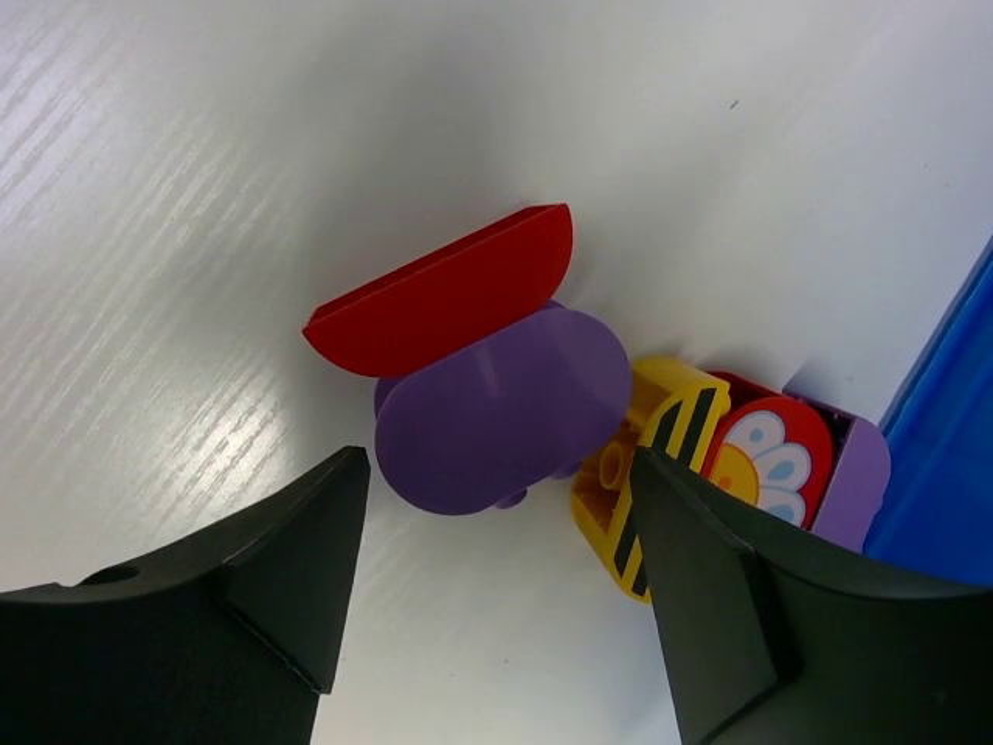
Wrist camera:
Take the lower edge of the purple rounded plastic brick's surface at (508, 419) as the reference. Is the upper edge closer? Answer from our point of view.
Yes.
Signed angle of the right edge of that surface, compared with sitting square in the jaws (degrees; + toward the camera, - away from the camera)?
-11
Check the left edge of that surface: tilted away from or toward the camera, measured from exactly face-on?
Toward.
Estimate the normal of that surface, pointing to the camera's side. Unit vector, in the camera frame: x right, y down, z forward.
[0.18, 0.22, -0.96]
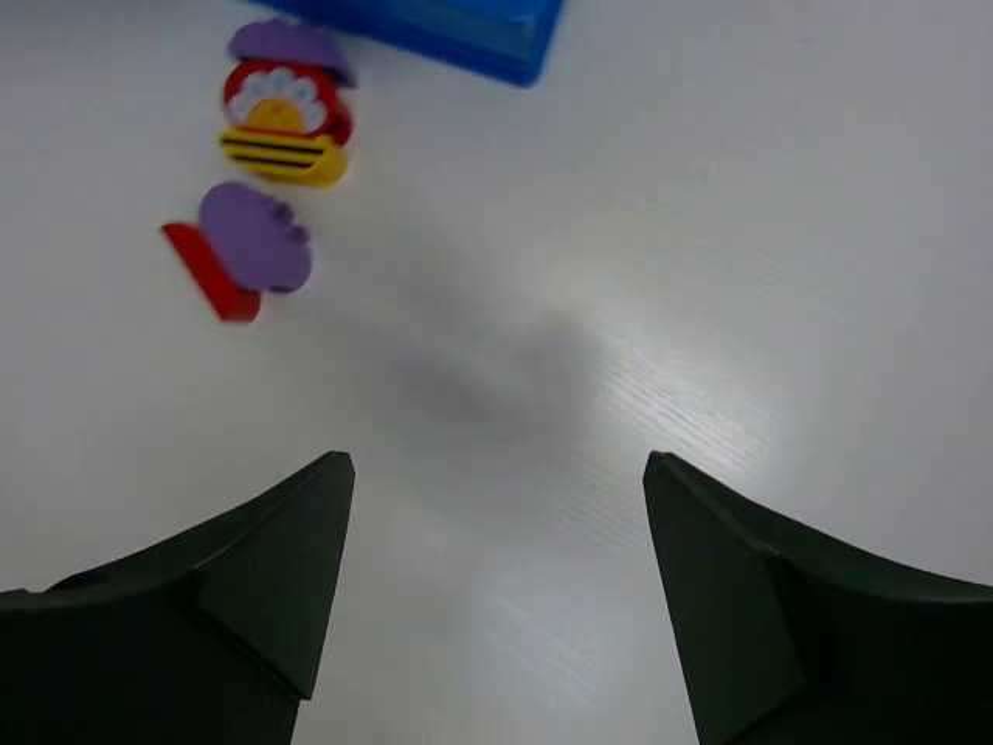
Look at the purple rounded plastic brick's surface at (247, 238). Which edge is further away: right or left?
Left.
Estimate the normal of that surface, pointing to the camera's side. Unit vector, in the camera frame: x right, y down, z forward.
[-0.09, 0.05, -0.99]
